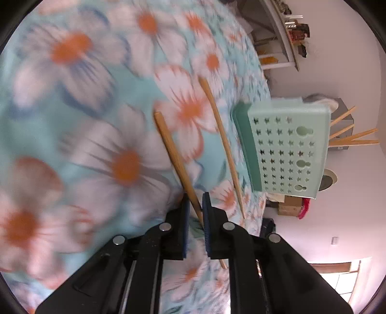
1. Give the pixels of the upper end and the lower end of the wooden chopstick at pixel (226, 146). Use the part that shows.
(202, 75) and (244, 219)
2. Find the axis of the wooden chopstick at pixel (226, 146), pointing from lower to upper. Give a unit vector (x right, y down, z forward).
x=-0.36, y=-0.73, z=-0.58
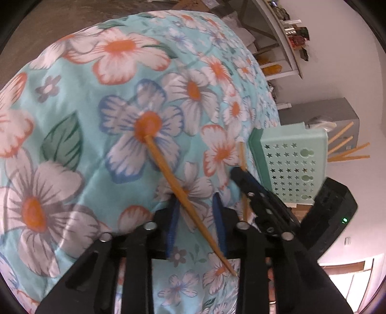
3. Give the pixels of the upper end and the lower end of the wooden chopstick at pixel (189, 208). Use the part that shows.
(146, 135) and (236, 276)
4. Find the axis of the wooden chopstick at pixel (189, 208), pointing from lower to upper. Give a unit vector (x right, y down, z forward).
x=-0.39, y=-0.84, z=-0.38
